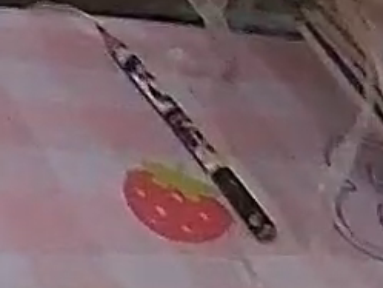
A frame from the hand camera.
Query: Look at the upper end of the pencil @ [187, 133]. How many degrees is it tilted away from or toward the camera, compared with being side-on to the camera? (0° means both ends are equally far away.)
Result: away by 42 deg
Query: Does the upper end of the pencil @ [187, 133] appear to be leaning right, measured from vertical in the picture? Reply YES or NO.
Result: NO
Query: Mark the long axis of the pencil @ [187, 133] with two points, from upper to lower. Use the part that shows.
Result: [98, 29] and [272, 241]
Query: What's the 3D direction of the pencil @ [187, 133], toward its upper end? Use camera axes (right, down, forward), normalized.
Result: [-0.49, -0.58, 0.65]
